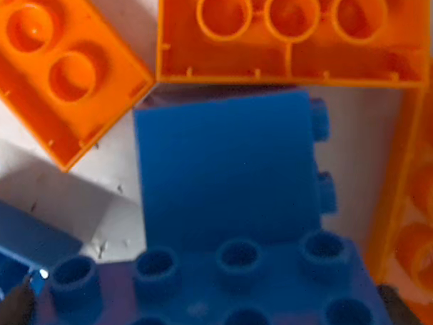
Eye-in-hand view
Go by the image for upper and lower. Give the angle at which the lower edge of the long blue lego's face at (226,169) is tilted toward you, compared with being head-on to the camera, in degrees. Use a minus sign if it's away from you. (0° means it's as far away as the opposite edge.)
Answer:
-15
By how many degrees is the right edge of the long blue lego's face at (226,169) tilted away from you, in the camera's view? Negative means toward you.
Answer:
2
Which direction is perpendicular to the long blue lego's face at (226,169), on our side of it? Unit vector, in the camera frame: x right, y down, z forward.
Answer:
[0.01, 0.24, -0.97]
